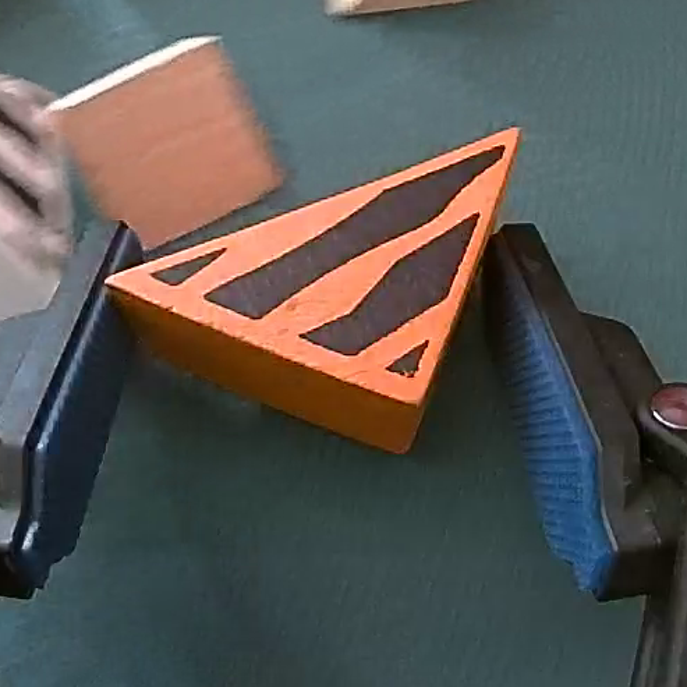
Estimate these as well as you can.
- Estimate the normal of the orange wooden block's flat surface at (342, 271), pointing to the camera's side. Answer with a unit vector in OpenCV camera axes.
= [0.00, -0.37, -0.93]
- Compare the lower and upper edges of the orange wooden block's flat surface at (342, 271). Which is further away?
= Upper
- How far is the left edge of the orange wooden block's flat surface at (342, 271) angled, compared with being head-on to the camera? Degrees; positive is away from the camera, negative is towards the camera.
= 0
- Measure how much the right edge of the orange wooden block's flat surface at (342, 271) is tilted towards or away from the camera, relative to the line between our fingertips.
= 2° towards
